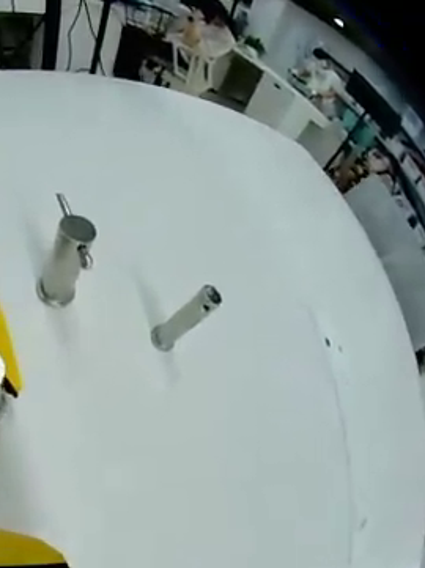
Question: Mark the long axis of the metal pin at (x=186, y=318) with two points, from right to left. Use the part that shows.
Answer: (x=217, y=291) and (x=155, y=345)

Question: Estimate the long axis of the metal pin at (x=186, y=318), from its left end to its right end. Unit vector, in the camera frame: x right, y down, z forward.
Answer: [0.58, -0.51, -0.63]

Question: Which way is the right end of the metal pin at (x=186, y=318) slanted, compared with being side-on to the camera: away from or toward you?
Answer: toward

